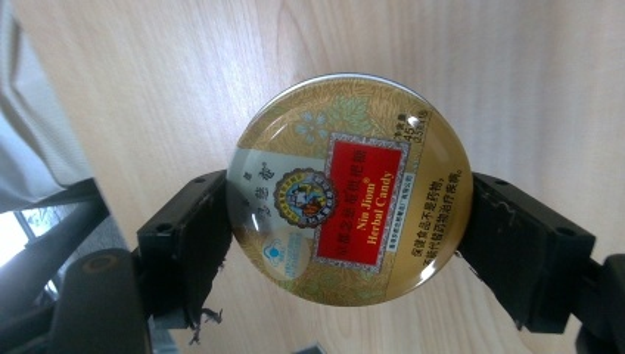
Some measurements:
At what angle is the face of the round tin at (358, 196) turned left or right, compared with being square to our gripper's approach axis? Left by 4°.
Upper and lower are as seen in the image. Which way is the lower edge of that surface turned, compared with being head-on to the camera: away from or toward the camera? Away.
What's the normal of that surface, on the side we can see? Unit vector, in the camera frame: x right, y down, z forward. x=-0.07, y=0.26, z=-0.96
